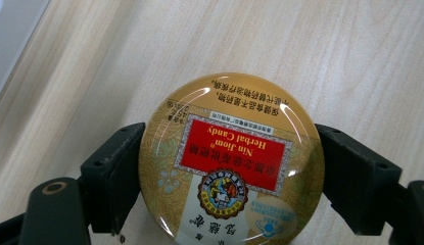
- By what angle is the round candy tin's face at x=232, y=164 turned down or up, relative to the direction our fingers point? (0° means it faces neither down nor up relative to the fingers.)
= Up by 25°
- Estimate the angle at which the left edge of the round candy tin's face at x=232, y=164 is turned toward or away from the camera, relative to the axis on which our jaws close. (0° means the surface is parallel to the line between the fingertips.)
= 0°
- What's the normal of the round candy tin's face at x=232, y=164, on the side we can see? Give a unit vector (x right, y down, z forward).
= (0.03, -0.11, -0.99)
